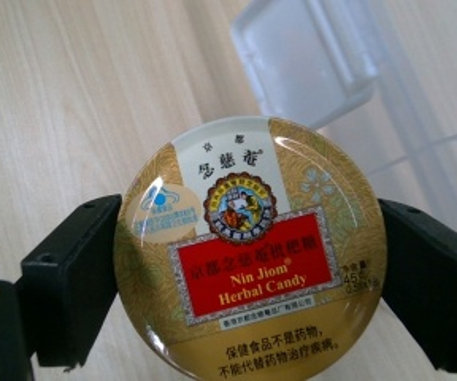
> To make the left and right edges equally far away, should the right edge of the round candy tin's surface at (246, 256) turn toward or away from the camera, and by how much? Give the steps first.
Normal (right, down, forward): (0.06, -0.03, -1.00)
Result: Turn it toward the camera by 7 degrees
